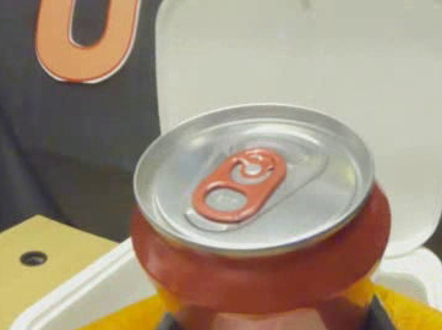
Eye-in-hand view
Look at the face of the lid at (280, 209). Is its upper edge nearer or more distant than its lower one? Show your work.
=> Normal (right, down, forward): [-0.17, -0.65, -0.74]
Result: More distant.
